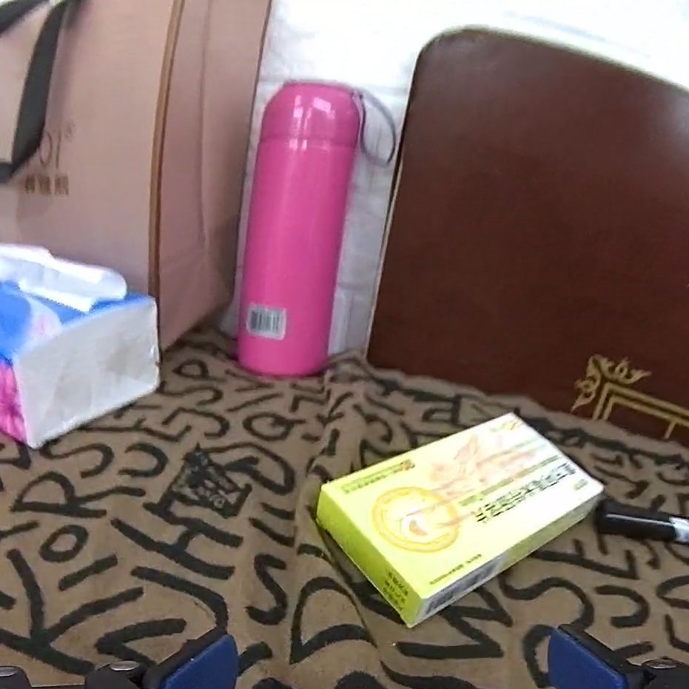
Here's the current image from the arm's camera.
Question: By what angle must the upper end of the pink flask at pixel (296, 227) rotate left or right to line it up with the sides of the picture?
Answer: Turn it 7° left.

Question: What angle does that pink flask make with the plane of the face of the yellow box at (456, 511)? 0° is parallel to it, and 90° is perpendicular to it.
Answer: 73°.

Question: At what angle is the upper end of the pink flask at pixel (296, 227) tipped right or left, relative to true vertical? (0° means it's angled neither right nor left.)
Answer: 1° right.

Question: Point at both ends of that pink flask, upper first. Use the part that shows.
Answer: (319, 82) and (281, 376)

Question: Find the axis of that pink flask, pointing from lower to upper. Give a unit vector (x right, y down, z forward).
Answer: [0.12, -0.97, -0.23]

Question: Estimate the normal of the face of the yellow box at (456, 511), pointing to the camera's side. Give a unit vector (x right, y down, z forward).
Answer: [0.12, -0.86, -0.50]

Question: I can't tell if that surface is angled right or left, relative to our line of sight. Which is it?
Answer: Right.

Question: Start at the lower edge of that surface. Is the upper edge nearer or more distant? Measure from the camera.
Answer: More distant.

